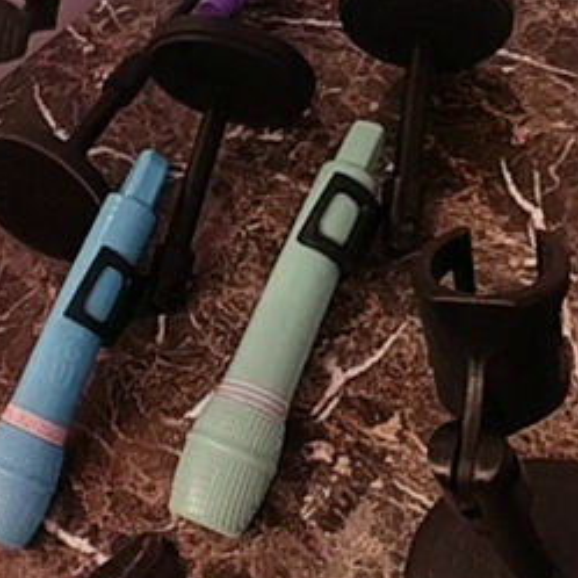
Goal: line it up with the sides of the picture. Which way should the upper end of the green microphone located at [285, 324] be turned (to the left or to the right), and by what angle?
Turn it 24° to the left.

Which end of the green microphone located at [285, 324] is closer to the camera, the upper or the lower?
The lower end.

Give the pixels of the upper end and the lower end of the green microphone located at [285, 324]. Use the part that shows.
[379, 126] and [198, 524]

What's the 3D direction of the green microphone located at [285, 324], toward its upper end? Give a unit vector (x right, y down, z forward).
[0.40, -0.85, 0.34]

